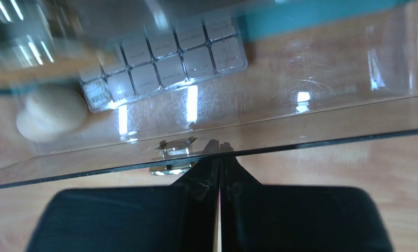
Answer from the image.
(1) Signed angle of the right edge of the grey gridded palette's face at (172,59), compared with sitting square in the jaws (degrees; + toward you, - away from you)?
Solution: 4
